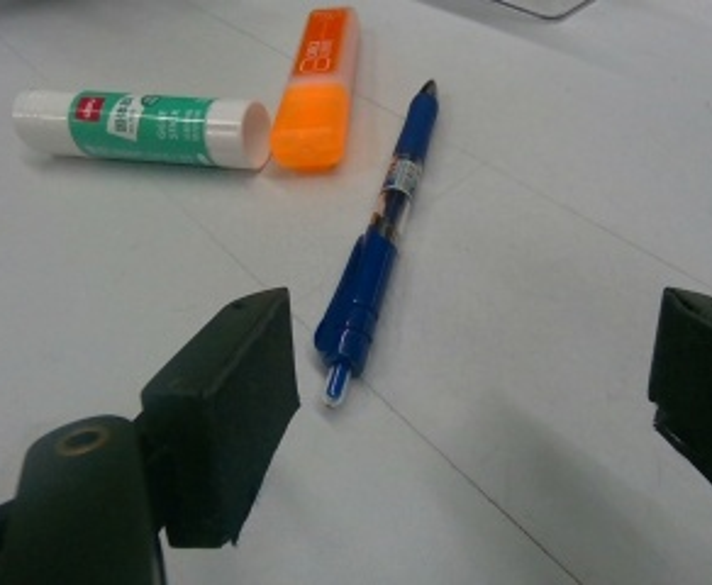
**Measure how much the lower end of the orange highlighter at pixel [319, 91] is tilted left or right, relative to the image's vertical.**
left by 10 degrees

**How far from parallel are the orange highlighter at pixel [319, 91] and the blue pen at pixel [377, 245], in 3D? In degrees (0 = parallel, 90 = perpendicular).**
13 degrees

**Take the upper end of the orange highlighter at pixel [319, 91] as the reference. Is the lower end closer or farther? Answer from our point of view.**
closer

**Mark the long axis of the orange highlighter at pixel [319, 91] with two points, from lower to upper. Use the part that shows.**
[304, 172] and [335, 2]

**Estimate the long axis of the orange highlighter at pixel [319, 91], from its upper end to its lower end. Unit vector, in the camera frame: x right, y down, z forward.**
(-0.06, 0.79, -0.61)

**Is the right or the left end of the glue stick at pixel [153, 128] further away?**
the left end

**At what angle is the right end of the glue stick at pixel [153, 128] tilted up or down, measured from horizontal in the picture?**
down by 3 degrees

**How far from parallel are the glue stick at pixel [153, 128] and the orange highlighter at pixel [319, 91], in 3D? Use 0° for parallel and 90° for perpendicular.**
80 degrees

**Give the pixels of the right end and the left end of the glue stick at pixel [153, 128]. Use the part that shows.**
[269, 135] and [13, 120]

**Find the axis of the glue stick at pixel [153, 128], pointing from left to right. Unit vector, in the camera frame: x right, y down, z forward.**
(0.96, 0.10, -0.26)

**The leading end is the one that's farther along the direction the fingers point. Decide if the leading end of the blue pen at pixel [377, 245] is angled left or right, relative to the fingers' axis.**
right

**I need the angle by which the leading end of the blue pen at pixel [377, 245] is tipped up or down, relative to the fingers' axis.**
up by 36 degrees

